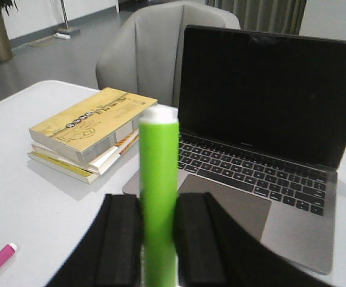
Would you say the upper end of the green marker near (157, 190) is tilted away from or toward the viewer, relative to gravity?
away
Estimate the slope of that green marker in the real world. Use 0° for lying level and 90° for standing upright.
68 degrees
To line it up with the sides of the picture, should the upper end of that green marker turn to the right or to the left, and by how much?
turn it right by 1 degree
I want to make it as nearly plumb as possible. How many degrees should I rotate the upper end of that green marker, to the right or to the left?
turn it left by 3 degrees
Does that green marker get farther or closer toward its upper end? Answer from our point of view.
closer
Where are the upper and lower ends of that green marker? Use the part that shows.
(155, 105) and (159, 286)
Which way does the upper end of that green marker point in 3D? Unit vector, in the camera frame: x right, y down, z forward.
[-0.01, -0.97, -0.26]
